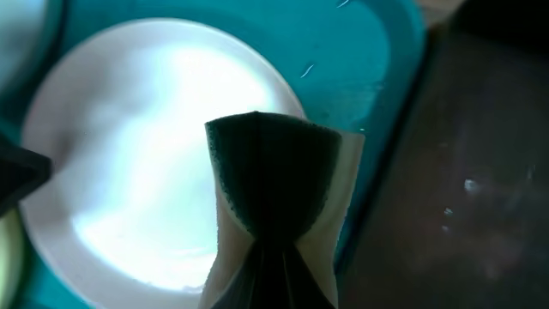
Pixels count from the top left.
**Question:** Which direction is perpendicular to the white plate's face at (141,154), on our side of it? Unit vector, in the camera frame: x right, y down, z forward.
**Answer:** (-0.08, 0.08, -0.99)

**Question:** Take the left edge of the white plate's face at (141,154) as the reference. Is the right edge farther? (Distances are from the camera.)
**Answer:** No

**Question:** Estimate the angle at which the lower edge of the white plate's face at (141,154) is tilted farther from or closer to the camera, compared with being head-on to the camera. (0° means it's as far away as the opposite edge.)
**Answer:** Farther by 5°

